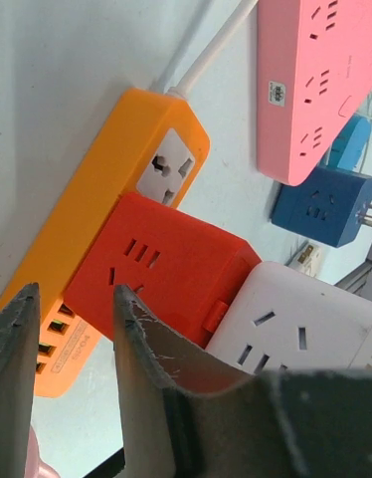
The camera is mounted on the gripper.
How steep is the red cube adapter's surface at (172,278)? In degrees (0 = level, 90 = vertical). 90 degrees
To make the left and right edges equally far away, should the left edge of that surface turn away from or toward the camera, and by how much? turn it toward the camera by 25 degrees
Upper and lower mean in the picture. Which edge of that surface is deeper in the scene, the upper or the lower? the upper edge
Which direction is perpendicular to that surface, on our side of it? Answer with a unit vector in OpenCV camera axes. (-0.38, -0.34, -0.86)
